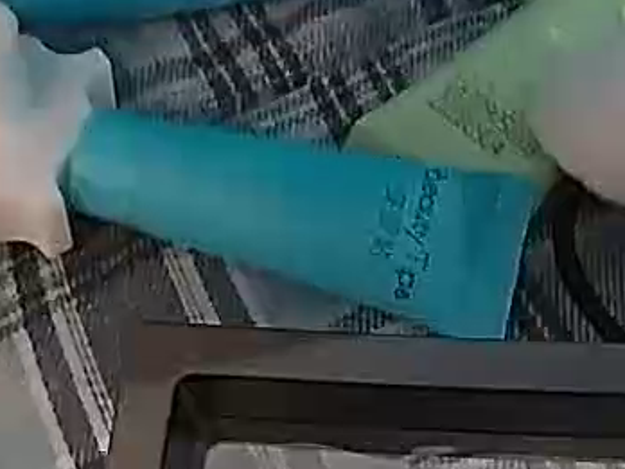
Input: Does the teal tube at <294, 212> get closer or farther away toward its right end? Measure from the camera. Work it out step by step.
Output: Ends: right <520, 274>; left <68, 149>
Axis, left to right (right, down, forward): [0.96, 0.26, -0.12]
Result: Closer
